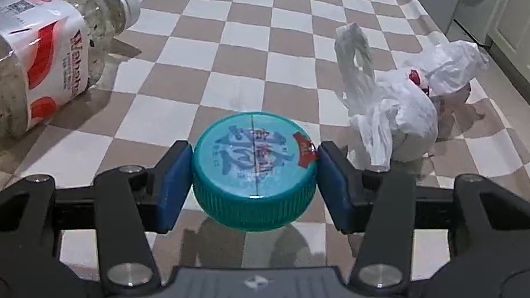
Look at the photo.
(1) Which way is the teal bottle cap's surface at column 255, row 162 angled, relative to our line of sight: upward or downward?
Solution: upward
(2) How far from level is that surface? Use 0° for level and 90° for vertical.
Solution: 12 degrees
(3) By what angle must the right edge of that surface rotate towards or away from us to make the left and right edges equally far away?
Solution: 0 degrees
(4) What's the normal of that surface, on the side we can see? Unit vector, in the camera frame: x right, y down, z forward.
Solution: x=0.02, y=-0.69, z=-0.73
